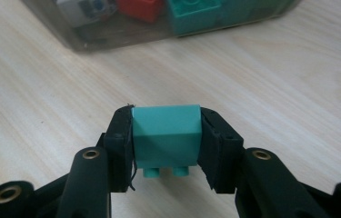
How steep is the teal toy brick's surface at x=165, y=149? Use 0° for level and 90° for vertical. 45°
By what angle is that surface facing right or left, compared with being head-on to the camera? Right by 7°
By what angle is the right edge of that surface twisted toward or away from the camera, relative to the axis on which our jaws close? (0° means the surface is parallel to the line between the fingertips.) Away by 1°
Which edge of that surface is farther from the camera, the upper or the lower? Lower
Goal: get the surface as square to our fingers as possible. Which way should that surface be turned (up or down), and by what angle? Turn it up by 6°
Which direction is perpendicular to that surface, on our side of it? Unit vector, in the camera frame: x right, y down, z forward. [0.12, 0.40, -0.91]
